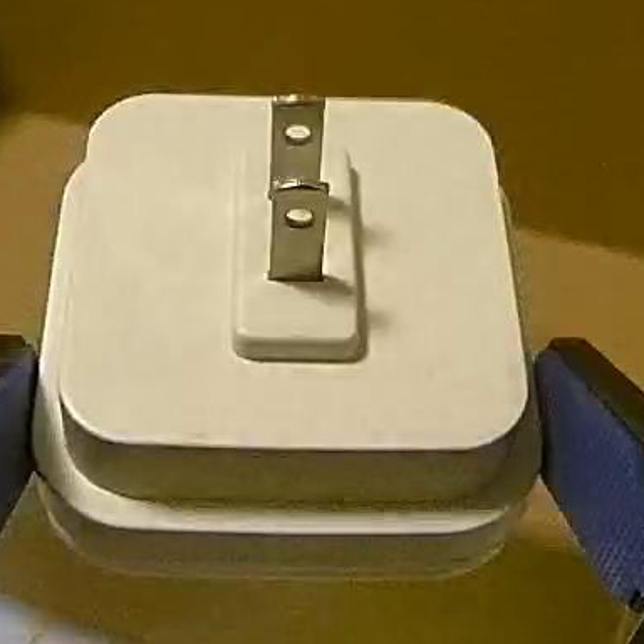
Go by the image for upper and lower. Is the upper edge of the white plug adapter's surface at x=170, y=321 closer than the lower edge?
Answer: nope
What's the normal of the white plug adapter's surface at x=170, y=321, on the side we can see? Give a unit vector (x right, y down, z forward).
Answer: (0.03, -0.61, -0.79)
